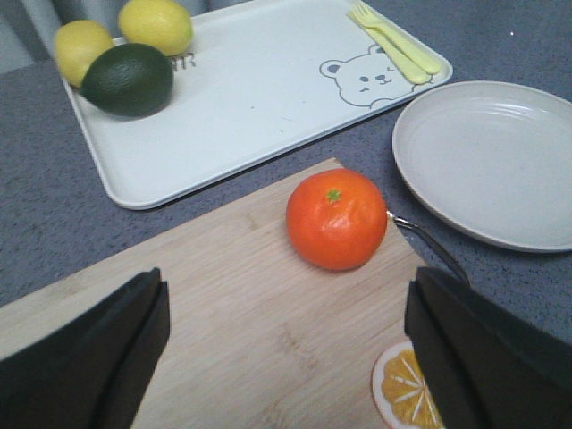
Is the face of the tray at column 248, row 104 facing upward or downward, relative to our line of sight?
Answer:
upward
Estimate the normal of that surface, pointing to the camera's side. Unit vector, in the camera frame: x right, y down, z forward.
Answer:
(0.01, -0.60, -0.80)
